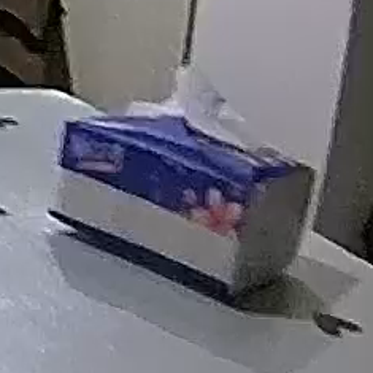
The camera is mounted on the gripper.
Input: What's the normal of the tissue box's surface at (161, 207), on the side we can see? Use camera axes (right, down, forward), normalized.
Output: (-0.47, 0.11, -0.87)
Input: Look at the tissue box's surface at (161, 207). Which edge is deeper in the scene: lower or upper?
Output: Lower.
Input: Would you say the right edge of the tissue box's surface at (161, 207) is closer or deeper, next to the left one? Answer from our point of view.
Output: Closer.
